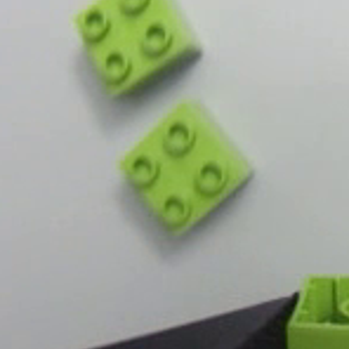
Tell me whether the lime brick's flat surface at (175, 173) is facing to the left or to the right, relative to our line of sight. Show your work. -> Normal (right, down, forward): x=-0.25, y=0.09, z=-0.97
Result: Left.
